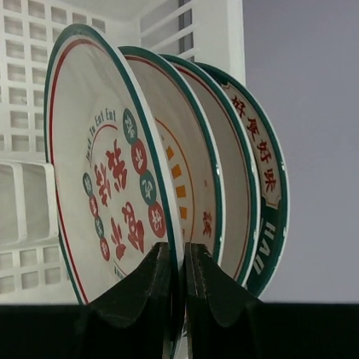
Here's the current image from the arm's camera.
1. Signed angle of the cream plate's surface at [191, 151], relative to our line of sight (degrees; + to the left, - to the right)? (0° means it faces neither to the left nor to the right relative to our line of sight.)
50
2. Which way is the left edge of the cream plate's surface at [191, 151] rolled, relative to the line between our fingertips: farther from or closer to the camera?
farther
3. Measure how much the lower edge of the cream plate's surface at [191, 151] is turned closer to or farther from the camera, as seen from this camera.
3 deg farther
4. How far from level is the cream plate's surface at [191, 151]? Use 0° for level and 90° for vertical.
89 deg
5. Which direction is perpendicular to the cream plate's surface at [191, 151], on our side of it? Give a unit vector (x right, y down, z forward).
x=-0.78, y=0.09, z=-0.61
